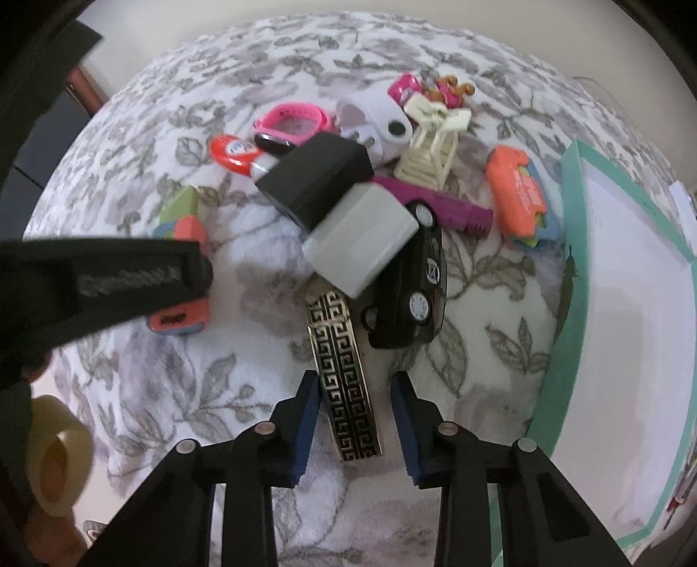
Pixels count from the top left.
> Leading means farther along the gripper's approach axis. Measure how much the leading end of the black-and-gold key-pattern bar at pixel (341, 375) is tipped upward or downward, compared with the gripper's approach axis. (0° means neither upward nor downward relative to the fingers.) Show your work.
Ends: upper (326, 290); lower (358, 460)
Axis, lower to upper (right, down, forward): x=-0.18, y=-0.94, z=0.30
Fingers: x=0.01, y=-0.17, z=0.99
Result: up by 62°
